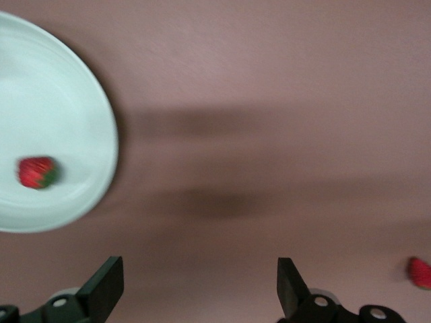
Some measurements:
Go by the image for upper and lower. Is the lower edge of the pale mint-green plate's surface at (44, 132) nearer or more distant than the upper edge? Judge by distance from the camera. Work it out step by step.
Normal (right, down, forward): [0.04, 0.27, -0.96]
Result: More distant
